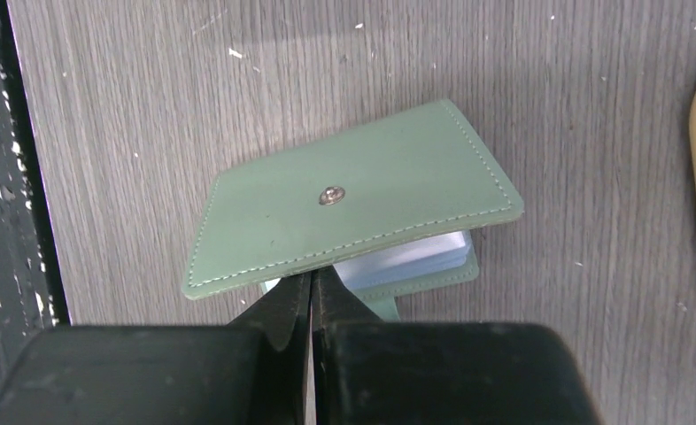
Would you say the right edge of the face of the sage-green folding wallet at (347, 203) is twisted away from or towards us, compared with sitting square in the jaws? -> Towards.
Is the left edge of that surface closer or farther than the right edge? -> Farther.
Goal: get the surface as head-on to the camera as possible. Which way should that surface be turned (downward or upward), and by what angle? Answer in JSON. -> {"turn": "down", "degrees": 53}
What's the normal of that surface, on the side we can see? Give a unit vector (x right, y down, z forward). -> [-0.25, -0.75, -0.61]
